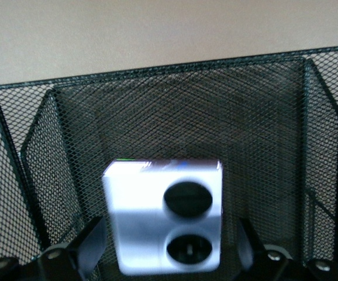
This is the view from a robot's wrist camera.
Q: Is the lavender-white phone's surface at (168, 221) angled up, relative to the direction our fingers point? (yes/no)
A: No.
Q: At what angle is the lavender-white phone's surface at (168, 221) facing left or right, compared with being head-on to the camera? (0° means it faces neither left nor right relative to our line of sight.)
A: 7 degrees left.
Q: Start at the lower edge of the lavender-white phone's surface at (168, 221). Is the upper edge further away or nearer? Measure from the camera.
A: Nearer.
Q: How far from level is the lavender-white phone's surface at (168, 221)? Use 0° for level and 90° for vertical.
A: 3 degrees.
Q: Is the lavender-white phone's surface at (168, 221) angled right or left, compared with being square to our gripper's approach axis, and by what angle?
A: 2 degrees left.
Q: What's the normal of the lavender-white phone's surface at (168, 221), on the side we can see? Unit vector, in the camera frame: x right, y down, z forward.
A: [-0.10, 0.26, -0.96]
